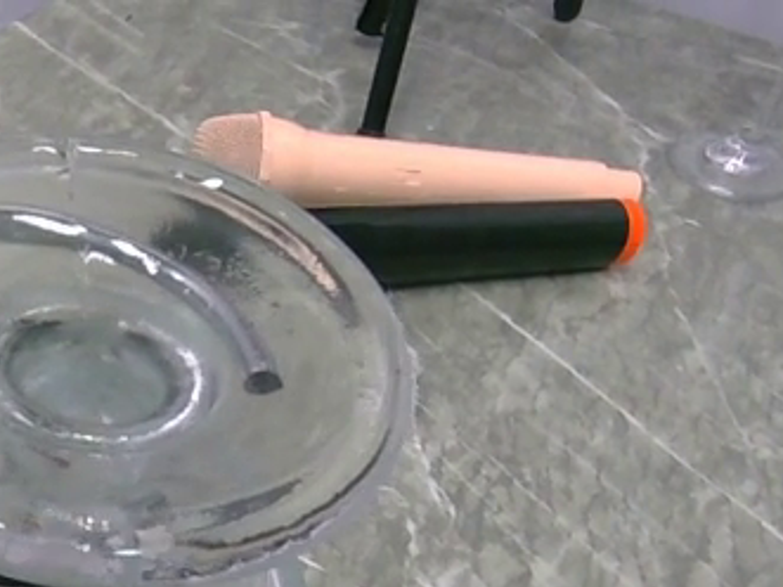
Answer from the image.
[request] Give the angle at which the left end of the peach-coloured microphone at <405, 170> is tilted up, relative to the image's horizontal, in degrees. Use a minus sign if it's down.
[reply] 4
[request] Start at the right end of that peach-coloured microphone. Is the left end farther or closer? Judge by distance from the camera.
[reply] closer
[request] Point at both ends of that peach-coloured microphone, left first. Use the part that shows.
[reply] <192, 154> and <642, 189>
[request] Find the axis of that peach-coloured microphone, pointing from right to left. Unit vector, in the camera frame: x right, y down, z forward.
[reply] (-0.91, -0.09, -0.40)
